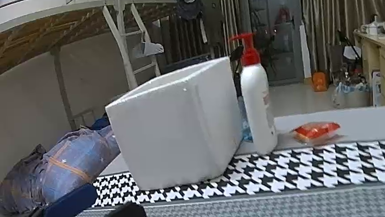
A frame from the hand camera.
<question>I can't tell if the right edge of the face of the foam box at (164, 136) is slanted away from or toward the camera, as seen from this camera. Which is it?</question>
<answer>toward the camera</answer>
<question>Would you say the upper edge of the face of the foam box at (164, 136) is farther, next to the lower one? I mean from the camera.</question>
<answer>no</answer>
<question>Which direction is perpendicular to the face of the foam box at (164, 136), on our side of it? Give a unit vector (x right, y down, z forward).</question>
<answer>(-0.38, 0.36, -0.85)</answer>
